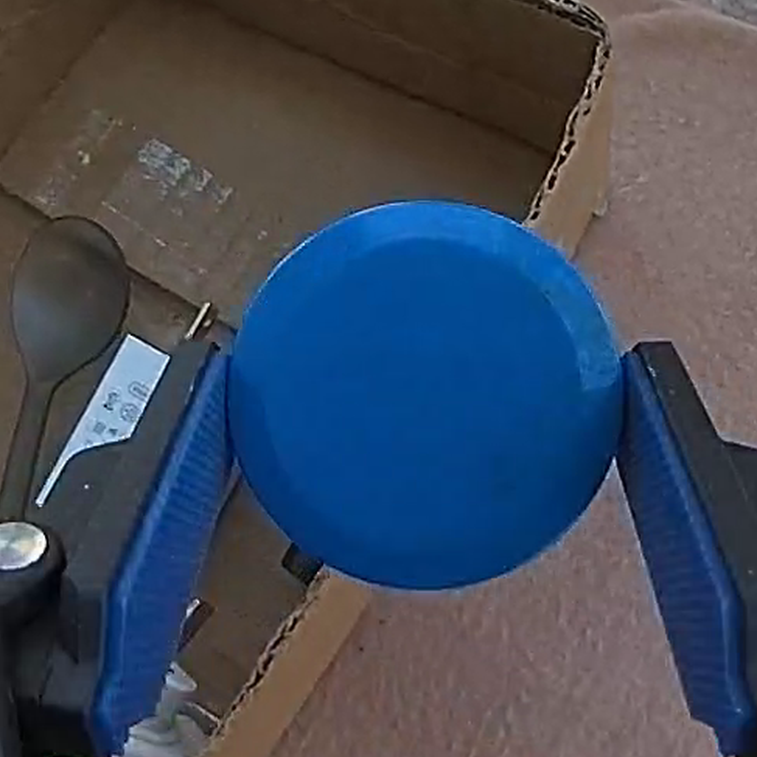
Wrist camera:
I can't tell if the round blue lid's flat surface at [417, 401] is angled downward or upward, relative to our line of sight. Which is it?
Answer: Down
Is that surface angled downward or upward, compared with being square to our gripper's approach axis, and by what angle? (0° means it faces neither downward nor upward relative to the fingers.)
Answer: Up by 23°
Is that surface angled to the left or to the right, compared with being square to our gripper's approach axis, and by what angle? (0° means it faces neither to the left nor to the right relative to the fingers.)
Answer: Left by 3°
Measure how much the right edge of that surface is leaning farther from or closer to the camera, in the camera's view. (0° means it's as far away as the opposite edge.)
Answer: Closer by 3°
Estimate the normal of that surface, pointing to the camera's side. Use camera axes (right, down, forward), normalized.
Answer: [-0.09, 0.12, -0.99]
